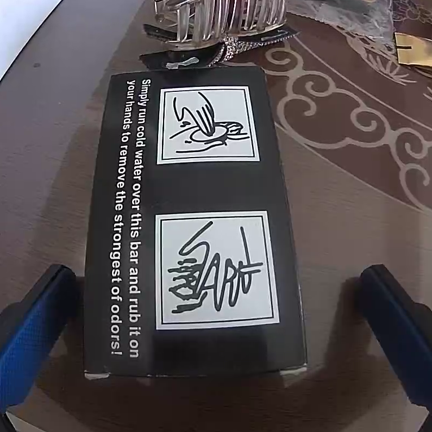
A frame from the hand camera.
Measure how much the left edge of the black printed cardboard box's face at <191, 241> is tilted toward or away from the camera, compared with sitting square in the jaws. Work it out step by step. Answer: Normal (right, down, forward): x=-0.02, y=-0.36, z=-0.93
Line between the fingertips: x=1.00, y=0.00, z=0.02
Result: away by 2 degrees
